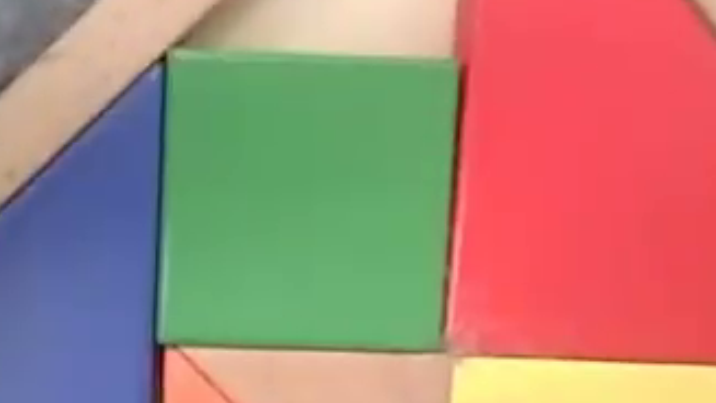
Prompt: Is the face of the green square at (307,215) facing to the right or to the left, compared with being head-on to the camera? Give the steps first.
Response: Normal (right, down, forward): (0.19, -0.01, -0.98)
Result: right

